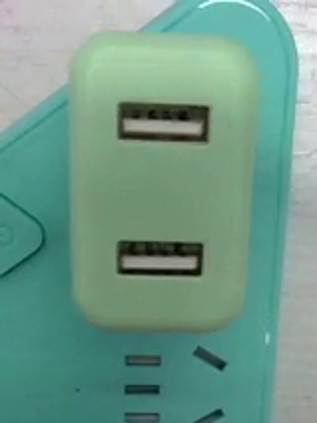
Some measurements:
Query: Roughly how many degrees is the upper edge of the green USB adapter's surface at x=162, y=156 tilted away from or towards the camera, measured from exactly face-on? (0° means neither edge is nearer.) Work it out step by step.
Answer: Normal (right, down, forward): [0.00, -0.05, -1.00]
Result: 7° away
